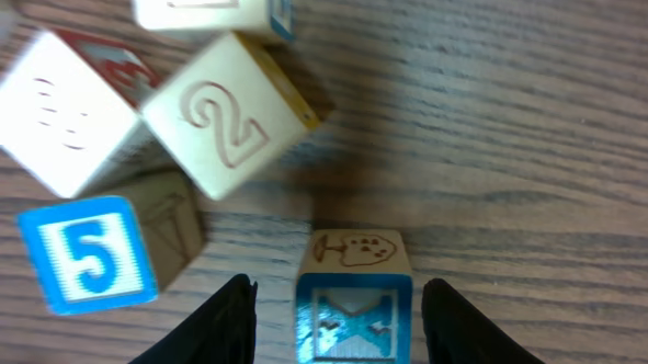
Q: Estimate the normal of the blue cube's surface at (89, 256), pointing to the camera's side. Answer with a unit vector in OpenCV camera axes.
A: x=-0.08, y=0.25, z=-0.96
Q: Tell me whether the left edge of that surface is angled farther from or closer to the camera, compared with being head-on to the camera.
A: Farther
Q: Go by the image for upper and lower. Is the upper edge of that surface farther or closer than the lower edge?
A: Closer
